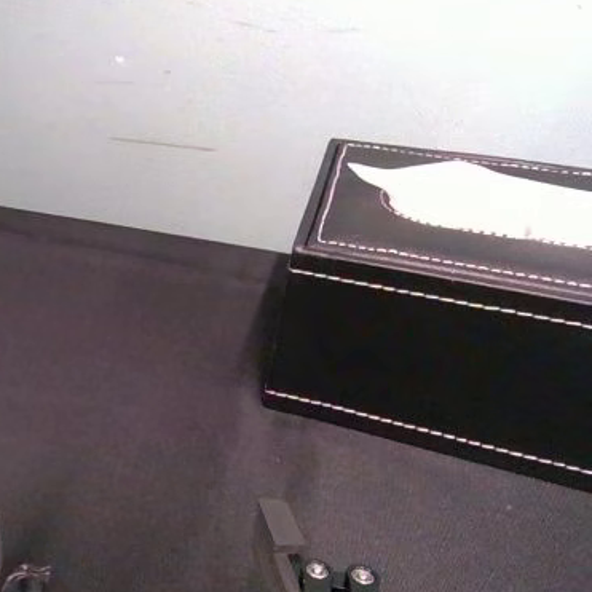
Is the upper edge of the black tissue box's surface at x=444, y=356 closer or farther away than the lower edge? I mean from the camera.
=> closer
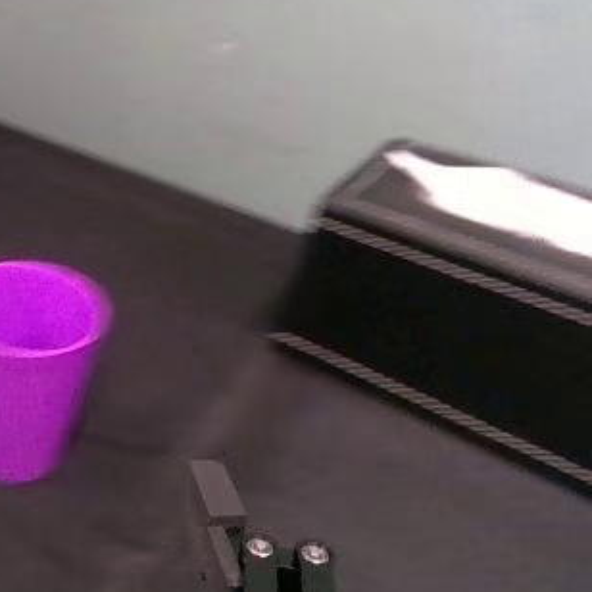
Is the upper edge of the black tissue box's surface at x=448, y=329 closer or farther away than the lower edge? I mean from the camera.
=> closer
